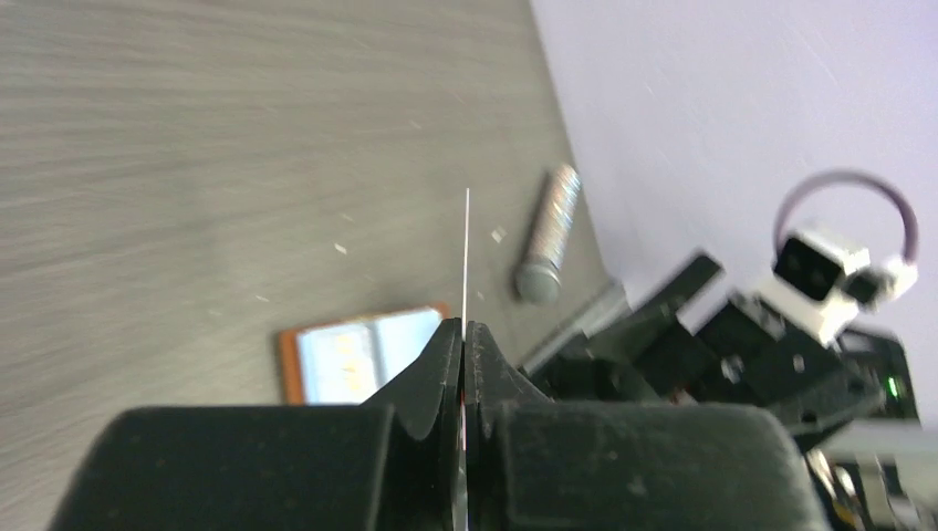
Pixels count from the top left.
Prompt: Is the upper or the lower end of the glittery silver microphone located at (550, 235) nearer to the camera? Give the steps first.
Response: Ends: upper (569, 165); lower (531, 302)
Axis, lower to upper (right, down, forward): x=0.29, y=-0.71, z=0.64
Result: the lower end

